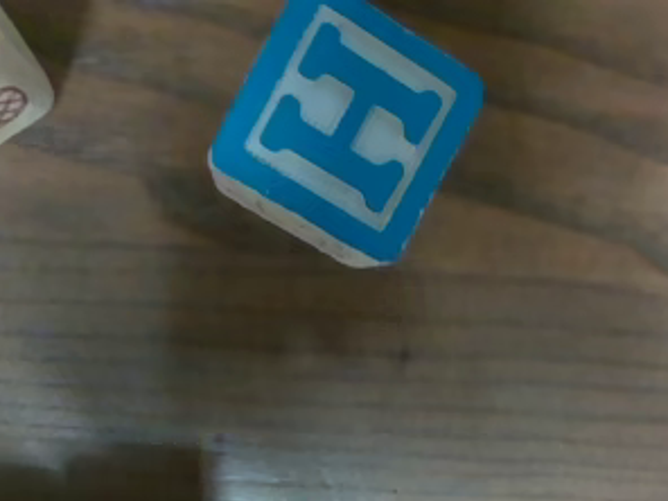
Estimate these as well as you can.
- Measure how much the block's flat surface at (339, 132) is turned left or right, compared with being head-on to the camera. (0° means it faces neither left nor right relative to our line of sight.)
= right by 6°
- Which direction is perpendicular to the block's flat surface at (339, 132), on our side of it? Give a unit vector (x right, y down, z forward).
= (0.10, -0.04, -0.99)
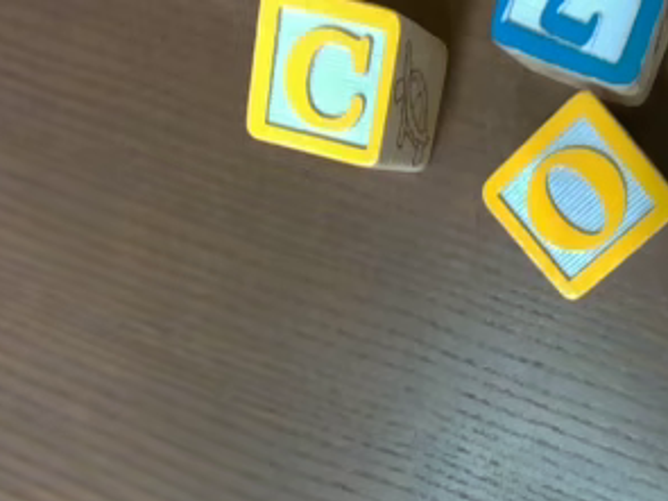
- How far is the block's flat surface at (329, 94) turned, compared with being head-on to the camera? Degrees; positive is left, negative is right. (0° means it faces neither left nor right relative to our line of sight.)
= 26
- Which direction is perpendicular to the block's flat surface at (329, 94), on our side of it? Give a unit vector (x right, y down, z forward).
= (-0.43, 0.08, -0.90)
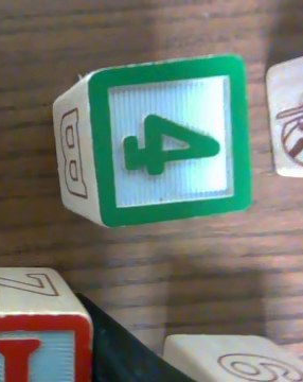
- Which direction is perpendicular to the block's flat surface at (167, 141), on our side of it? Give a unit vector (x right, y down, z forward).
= (0.43, 0.09, -0.90)
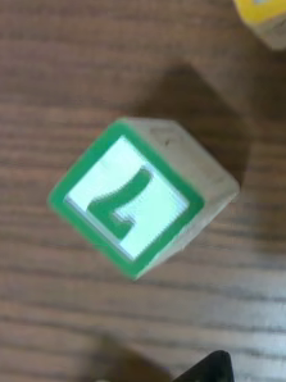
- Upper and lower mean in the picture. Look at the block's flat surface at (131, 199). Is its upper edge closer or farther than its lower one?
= closer
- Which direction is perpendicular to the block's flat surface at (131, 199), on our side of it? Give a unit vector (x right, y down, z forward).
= (-0.45, 0.14, -0.88)
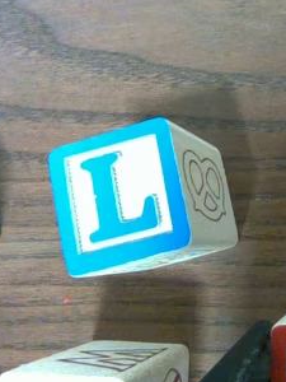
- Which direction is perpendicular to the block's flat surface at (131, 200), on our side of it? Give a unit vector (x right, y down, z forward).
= (-0.52, -0.13, -0.84)
